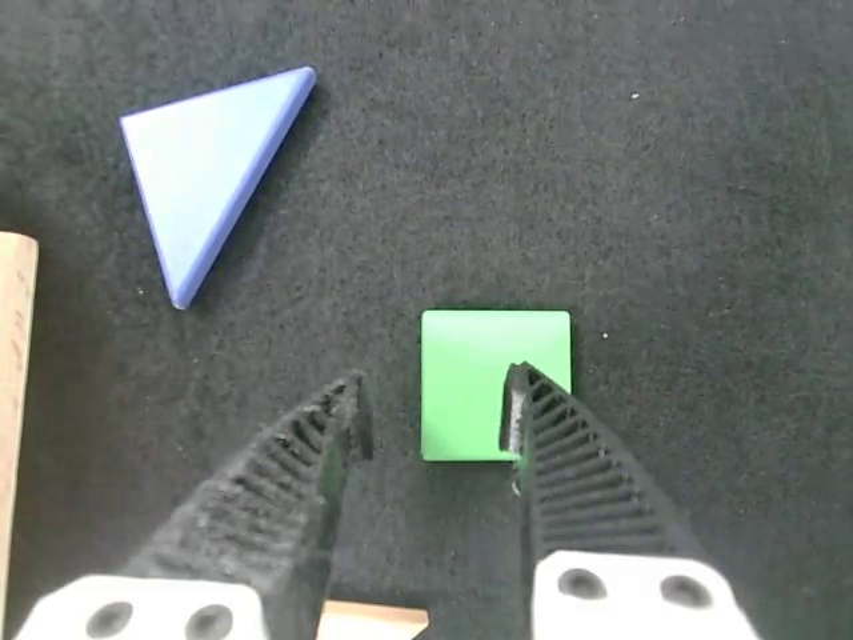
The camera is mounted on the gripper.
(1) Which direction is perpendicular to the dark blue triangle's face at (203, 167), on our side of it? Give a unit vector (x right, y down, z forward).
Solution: [0.07, -0.04, -1.00]
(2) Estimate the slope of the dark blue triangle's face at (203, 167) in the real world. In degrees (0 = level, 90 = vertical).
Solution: 3°.
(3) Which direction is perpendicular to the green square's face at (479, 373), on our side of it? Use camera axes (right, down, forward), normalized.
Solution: [0.04, -0.07, -1.00]
